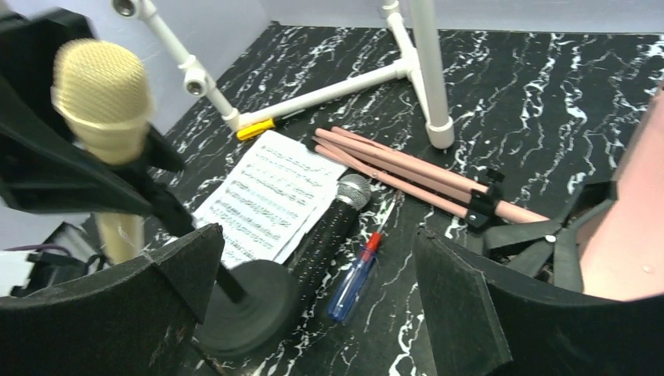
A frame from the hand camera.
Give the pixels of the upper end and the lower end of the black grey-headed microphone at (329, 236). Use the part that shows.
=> (363, 177) and (293, 298)
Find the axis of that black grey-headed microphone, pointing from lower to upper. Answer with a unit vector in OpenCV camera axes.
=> (0.49, -0.82, 0.31)
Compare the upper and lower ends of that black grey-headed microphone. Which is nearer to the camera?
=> lower
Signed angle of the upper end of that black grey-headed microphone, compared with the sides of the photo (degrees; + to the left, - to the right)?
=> -30
